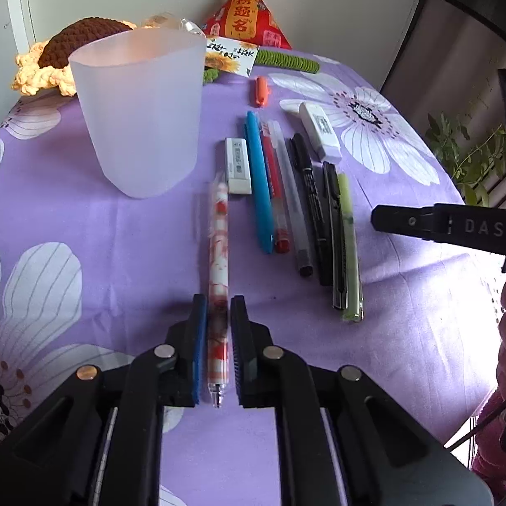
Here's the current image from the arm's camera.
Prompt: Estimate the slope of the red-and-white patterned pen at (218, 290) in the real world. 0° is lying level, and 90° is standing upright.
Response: 4°

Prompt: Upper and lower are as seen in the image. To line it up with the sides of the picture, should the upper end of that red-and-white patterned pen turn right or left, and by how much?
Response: turn it left by 1°

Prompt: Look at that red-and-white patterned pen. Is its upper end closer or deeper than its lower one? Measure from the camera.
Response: deeper

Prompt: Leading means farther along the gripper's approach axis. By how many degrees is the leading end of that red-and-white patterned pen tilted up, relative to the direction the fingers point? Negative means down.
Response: 42

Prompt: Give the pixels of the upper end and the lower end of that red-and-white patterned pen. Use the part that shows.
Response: (219, 173) and (217, 406)

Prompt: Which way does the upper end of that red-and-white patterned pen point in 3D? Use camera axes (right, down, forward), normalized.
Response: x=-0.06, y=-0.87, z=0.49

